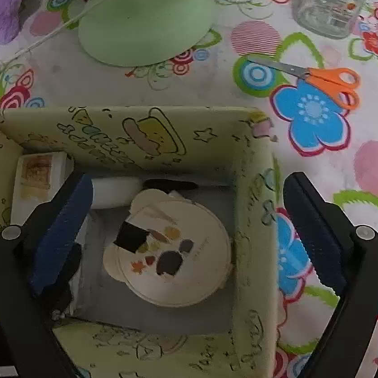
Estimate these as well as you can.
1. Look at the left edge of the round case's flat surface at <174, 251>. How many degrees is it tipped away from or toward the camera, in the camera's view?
away from the camera by 6 degrees
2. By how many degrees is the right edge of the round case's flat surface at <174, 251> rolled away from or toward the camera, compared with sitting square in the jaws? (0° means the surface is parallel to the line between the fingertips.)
toward the camera by 3 degrees
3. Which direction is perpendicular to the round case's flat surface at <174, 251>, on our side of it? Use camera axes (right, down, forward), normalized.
(-0.05, -0.22, -0.97)
